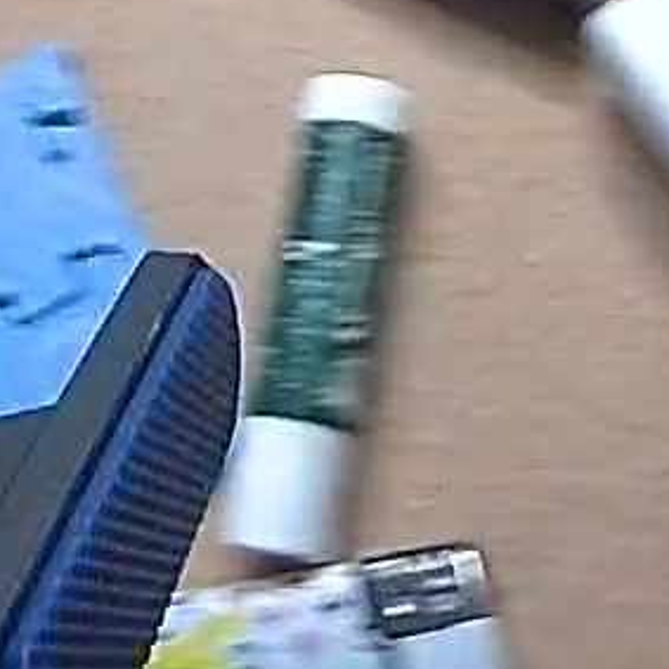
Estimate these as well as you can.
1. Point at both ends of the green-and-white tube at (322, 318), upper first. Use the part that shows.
(377, 79) and (271, 557)
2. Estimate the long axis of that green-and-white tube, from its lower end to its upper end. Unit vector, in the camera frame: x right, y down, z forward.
x=0.22, y=-0.96, z=0.20
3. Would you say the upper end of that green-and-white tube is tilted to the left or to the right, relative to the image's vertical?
right
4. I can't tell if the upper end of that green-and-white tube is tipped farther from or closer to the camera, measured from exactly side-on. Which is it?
farther
